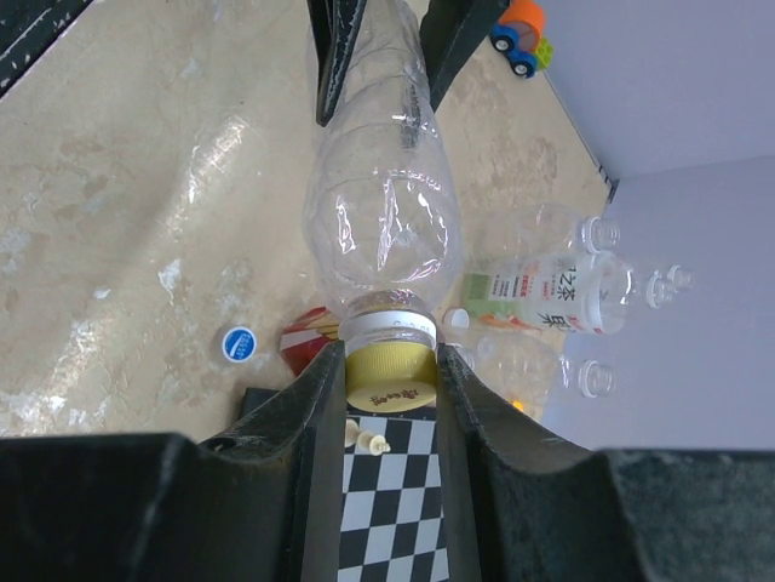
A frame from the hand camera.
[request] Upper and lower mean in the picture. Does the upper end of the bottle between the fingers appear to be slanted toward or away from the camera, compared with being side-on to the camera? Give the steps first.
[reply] Ends: upper (386, 0); lower (384, 411)
Axis, lower to upper (right, down, forward): x=0.00, y=-0.92, z=0.40
Result: Away
